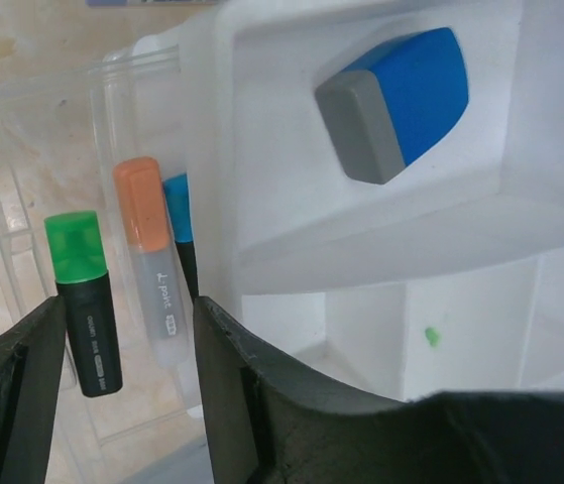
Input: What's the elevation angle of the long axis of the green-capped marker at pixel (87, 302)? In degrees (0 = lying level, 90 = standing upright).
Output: 1 deg.
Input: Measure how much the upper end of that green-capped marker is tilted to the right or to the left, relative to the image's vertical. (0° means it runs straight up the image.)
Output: 10 deg to the left.
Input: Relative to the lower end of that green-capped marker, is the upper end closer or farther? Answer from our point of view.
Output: Closer.
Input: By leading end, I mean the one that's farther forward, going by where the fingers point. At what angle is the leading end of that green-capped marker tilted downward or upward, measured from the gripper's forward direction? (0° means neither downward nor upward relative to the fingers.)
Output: 61 deg upward.
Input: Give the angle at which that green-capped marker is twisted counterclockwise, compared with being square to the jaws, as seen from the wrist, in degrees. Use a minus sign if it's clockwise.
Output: 7
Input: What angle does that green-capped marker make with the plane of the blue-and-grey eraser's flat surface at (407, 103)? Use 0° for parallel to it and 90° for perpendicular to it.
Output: 4 deg.
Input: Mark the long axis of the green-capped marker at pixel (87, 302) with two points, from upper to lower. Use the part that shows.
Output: (72, 212) and (103, 395)
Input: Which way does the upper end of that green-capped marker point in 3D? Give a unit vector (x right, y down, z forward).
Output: [0.01, -0.93, -0.37]
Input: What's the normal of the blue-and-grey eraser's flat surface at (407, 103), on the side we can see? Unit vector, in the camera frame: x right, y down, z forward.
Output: [0.56, 0.24, -0.80]
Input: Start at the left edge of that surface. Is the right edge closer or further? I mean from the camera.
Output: Further.
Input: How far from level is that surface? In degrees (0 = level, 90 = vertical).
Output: 3 deg.
